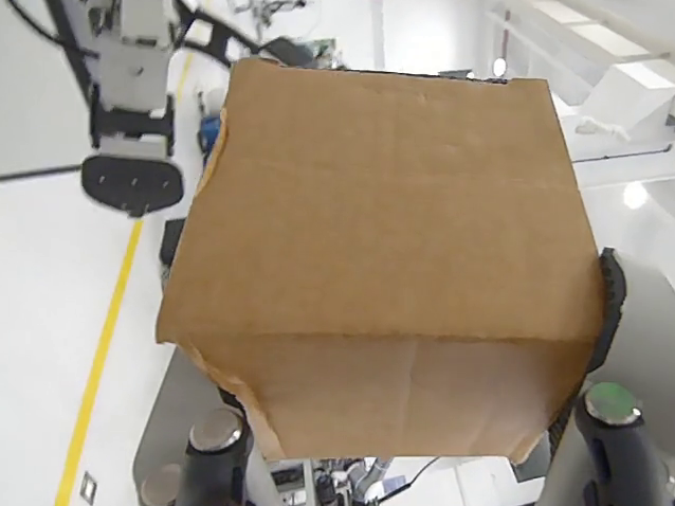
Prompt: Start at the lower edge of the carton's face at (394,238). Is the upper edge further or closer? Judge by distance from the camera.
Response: further

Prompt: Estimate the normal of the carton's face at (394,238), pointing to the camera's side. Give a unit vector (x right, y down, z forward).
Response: [-0.07, -0.59, -0.80]

